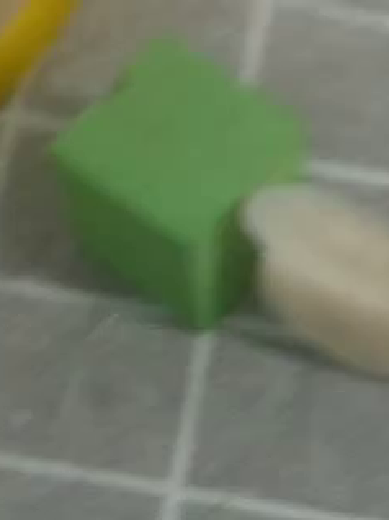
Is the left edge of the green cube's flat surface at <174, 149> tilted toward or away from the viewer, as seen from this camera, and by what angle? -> 5 degrees away from the viewer
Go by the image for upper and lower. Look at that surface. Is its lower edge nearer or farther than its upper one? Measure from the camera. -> Nearer
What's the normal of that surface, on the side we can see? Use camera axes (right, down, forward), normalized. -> [-0.06, -0.56, -0.82]
